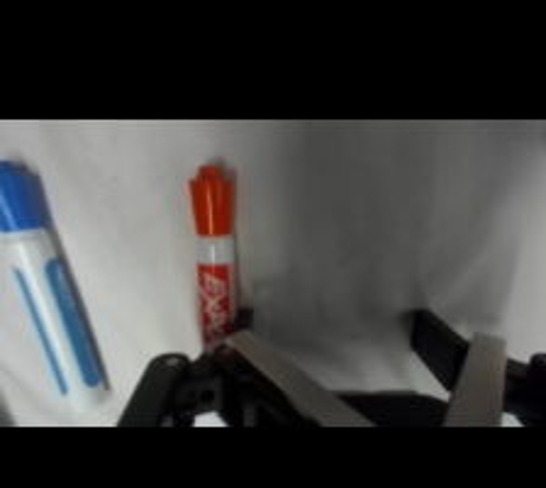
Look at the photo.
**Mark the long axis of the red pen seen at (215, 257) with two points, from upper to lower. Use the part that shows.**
(210, 166) and (220, 343)

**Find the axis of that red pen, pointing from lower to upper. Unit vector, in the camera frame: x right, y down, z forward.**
x=0.00, y=-0.99, z=-0.17

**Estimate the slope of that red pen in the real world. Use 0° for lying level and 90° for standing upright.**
0 degrees.

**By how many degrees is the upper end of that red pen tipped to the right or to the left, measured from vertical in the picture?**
Left by 3 degrees.

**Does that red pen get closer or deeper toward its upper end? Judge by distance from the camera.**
Closer.

